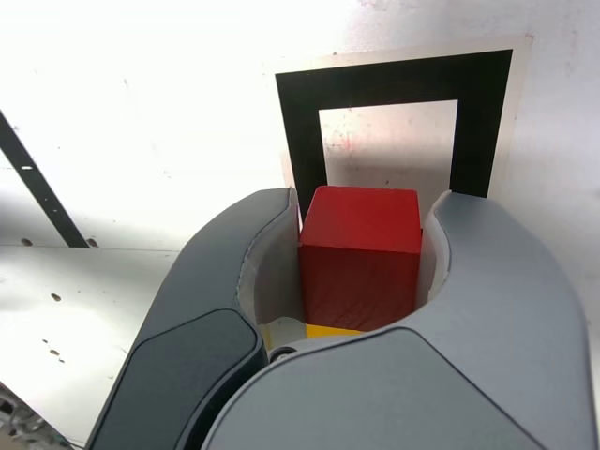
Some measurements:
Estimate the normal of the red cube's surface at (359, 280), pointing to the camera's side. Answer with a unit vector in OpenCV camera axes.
x=-0.25, y=0.47, z=-0.84
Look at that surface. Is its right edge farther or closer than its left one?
Closer
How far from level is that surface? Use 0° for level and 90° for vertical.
9°
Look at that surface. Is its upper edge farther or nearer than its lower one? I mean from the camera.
Nearer
